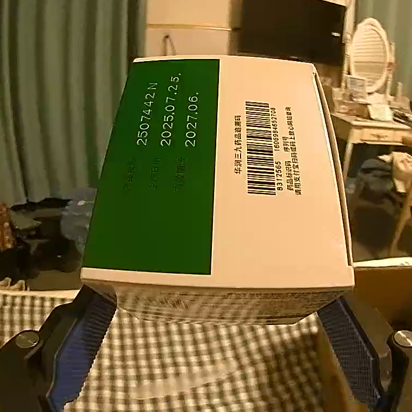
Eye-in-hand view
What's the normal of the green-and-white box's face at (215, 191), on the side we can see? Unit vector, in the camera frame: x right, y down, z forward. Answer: (-0.04, -0.44, -0.89)
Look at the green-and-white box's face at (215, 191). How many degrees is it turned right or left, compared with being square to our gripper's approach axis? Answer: 3° left.
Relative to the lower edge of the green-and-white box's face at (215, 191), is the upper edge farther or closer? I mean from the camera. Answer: Farther.
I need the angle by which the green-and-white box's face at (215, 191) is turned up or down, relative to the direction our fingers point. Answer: 45° up.
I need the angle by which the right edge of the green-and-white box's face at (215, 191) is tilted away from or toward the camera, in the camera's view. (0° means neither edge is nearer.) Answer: 1° toward.
